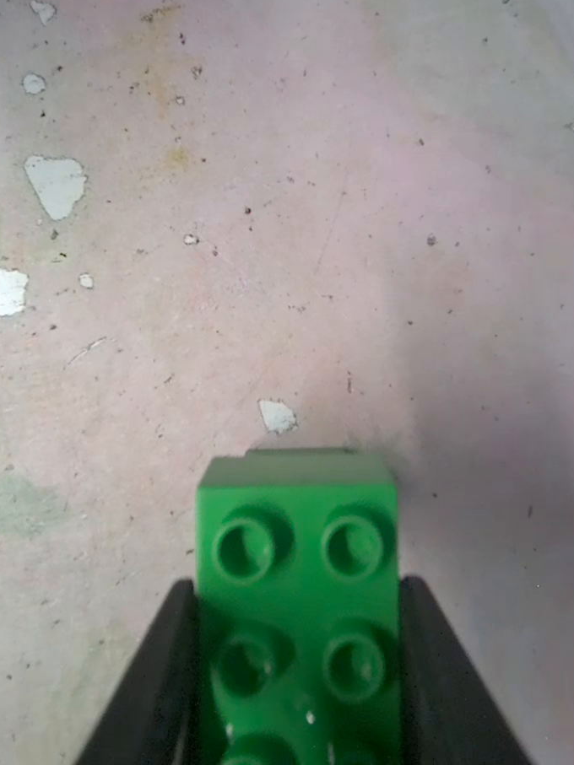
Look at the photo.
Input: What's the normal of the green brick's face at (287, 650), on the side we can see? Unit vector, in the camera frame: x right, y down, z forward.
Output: x=0.05, y=-0.07, z=-1.00
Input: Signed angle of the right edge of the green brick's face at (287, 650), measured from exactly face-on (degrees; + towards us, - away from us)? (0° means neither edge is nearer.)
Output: -3
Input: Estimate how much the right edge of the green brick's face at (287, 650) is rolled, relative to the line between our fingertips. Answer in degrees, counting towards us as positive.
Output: -3
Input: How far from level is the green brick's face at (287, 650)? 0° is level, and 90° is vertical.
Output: 10 degrees
